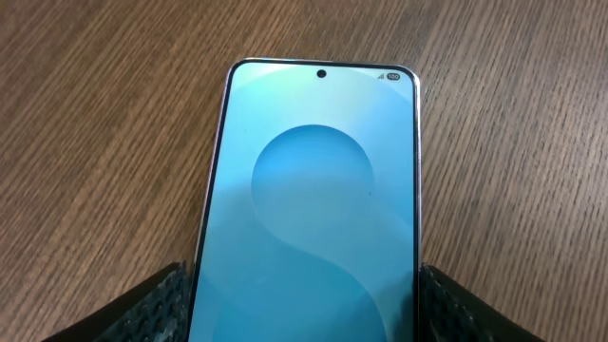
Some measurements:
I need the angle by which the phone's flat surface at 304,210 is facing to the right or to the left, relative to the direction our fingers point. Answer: Left by 4°.
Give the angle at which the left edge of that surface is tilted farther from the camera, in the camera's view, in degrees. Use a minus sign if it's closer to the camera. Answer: 3
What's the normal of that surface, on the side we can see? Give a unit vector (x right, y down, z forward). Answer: x=-0.05, y=-0.26, z=-0.96
